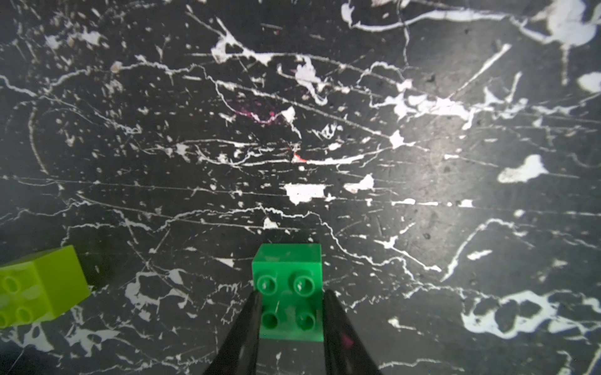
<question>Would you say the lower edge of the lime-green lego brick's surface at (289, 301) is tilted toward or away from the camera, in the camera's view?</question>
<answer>away</answer>
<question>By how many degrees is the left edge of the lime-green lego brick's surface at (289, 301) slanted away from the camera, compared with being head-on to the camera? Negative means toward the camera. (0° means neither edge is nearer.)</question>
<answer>6</answer>
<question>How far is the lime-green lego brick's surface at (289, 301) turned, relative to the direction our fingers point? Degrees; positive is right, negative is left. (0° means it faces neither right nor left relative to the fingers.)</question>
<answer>-4</answer>
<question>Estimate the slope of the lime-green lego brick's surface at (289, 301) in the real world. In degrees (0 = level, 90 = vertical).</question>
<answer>6°</answer>
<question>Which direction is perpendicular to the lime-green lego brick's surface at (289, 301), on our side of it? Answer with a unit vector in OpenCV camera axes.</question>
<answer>(-0.04, 0.08, -1.00)</answer>
